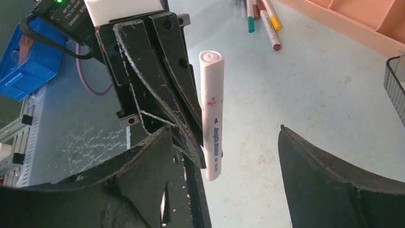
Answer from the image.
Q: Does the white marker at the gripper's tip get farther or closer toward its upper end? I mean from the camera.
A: Closer
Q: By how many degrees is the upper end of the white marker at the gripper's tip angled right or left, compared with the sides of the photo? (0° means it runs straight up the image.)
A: 1° left
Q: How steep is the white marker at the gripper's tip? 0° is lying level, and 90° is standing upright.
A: 57°
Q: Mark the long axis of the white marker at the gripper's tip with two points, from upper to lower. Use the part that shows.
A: x=211, y=50 and x=213, y=180
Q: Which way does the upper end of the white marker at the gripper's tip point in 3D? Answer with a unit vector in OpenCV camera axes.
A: x=-0.04, y=-0.64, z=-0.77
